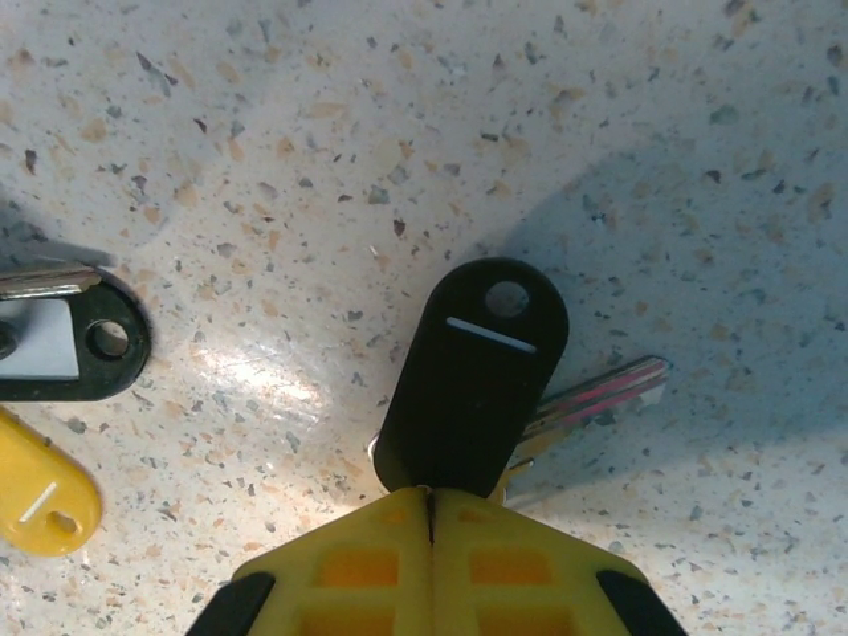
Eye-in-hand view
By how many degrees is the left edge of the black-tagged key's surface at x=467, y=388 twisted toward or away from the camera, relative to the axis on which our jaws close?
8° away from the camera.
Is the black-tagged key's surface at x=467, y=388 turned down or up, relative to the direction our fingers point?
Up.
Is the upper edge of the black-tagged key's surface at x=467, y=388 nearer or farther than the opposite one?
Nearer.
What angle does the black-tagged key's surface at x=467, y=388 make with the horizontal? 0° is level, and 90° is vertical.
5°.
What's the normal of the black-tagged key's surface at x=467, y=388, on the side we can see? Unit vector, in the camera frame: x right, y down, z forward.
(-0.14, 0.27, -0.95)
